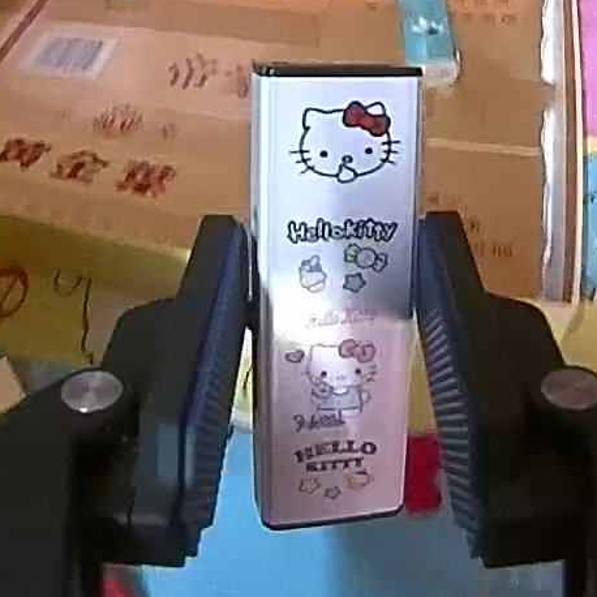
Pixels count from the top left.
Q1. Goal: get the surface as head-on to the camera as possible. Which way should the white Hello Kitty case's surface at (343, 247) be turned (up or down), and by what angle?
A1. Turn it up by 10°

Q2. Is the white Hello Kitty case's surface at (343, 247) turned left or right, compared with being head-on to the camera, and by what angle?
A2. Right by 11°

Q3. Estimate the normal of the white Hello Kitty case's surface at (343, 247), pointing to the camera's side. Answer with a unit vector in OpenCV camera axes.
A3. (0.14, 0.24, -0.96)

